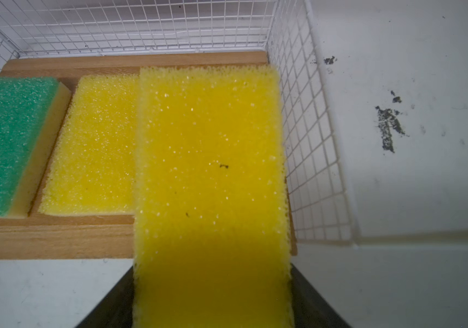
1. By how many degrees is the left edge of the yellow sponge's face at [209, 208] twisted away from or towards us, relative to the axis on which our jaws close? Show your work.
Normal (right, down, forward): x=0.09, y=-0.13, z=-0.99
Line between the fingertips: x=0.99, y=0.00, z=0.12
Result: 2 deg away
